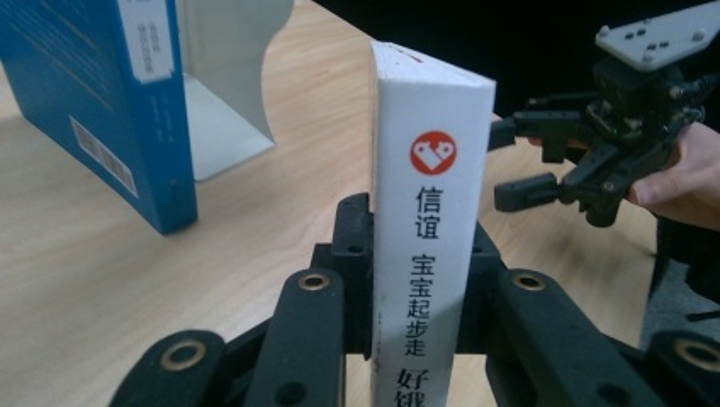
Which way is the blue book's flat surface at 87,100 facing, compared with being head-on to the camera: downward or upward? Down.
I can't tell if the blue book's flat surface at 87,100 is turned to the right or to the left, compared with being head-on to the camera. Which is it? Left.
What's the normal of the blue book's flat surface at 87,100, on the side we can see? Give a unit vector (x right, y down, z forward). (-0.56, 0.49, -0.66)
